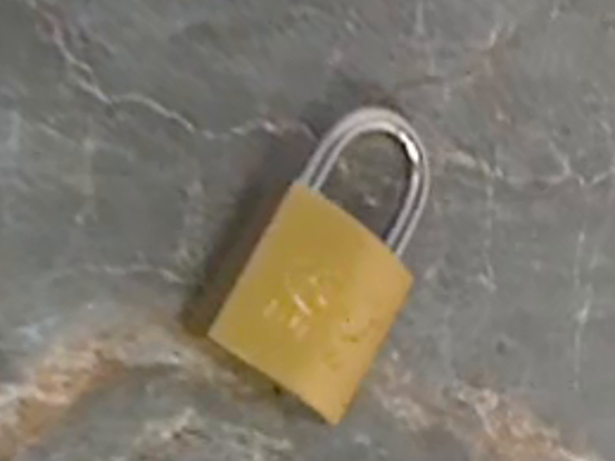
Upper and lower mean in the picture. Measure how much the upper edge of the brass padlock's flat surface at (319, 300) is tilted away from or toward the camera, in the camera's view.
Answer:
6 degrees toward the camera
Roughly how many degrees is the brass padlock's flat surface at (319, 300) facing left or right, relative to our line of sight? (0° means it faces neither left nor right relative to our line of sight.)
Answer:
27 degrees right
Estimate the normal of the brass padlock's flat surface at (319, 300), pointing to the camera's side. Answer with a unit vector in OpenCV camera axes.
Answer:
[0.45, 0.06, -0.89]
